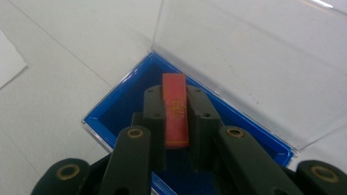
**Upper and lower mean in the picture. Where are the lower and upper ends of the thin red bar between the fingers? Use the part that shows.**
(x=176, y=147) and (x=175, y=73)

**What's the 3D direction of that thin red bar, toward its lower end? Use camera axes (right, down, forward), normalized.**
[0.01, 0.94, -0.34]

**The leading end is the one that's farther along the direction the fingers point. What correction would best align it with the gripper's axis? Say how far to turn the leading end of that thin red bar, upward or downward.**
Turn it 50 deg down.

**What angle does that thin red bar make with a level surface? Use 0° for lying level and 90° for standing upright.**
1 deg.

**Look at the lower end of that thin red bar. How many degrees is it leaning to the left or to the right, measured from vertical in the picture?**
1 deg right.

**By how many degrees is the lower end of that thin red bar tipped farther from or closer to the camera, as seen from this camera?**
17 deg closer.

